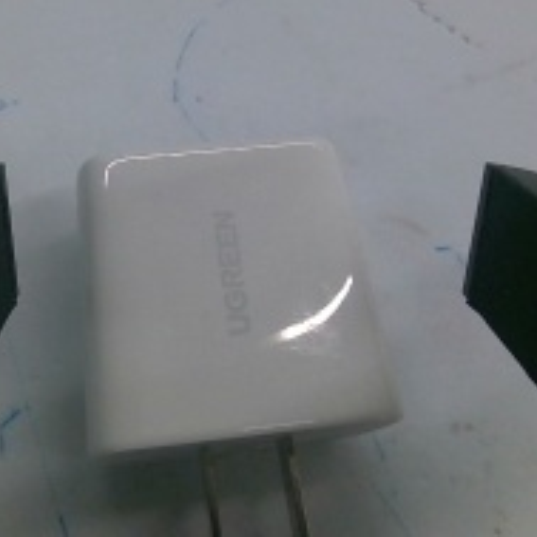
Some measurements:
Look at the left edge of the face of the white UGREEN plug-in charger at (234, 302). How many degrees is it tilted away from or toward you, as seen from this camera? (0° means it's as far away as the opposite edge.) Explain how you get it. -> Normal (right, down, forward): [0.17, -0.35, -0.92]
Result: Toward me by 7 degrees.
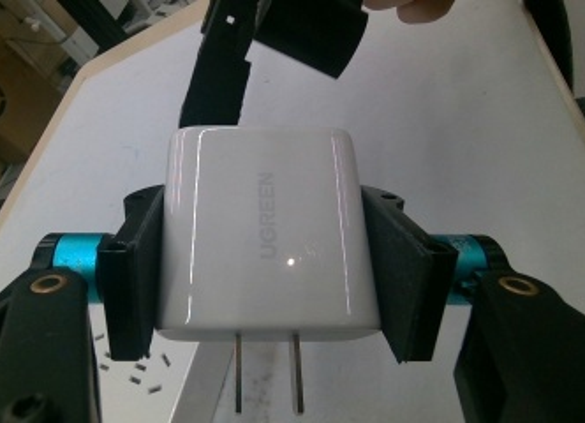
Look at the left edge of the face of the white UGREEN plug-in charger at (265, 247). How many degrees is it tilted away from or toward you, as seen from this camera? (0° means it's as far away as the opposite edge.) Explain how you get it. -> Normal (right, down, forward): [0.17, -0.30, -0.94]
Result: Toward me by 6 degrees.
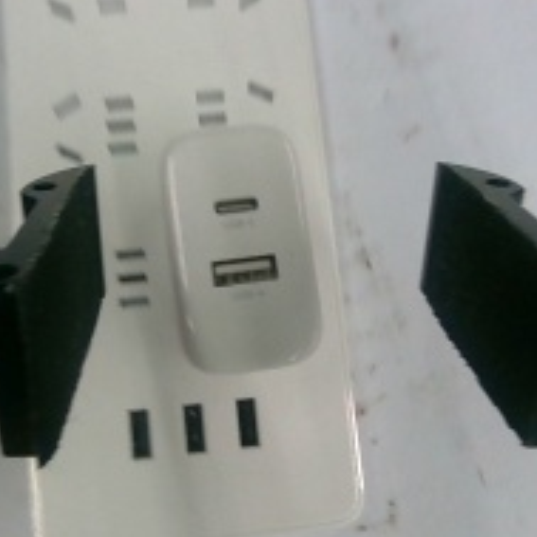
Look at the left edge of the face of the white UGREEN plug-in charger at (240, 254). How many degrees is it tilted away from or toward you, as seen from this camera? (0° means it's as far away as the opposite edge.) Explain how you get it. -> Normal (right, down, forward): [0.12, -0.09, -0.99]
Result: Toward me by 5 degrees.
